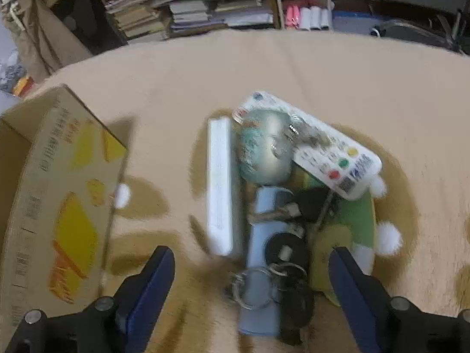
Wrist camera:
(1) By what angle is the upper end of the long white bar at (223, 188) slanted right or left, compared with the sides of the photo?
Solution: left by 3°
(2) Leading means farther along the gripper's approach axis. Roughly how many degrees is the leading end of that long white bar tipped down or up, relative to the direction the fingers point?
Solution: up by 53°
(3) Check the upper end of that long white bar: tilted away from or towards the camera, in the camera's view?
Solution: away from the camera
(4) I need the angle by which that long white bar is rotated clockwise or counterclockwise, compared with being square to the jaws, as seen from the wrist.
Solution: counterclockwise by 6°
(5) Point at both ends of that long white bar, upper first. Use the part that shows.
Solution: (220, 117) and (227, 259)
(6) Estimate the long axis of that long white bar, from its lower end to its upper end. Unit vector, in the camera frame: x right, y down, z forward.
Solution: x=-0.06, y=-0.92, z=0.39
